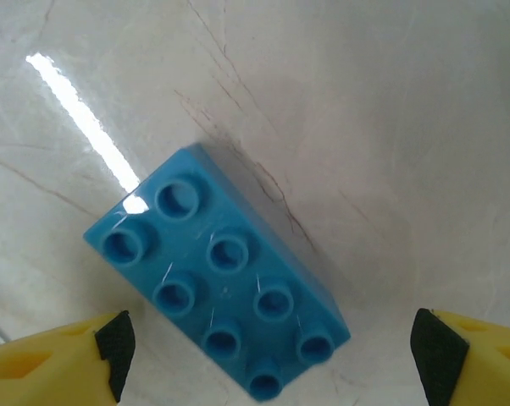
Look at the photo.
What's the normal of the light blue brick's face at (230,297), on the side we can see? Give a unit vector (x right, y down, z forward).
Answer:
x=0.06, y=0.21, z=-0.97
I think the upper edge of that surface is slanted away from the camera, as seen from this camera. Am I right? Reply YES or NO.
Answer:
NO
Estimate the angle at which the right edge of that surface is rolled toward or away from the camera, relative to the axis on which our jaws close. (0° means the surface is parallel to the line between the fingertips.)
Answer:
away by 6°
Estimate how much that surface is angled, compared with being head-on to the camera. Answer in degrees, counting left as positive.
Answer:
0
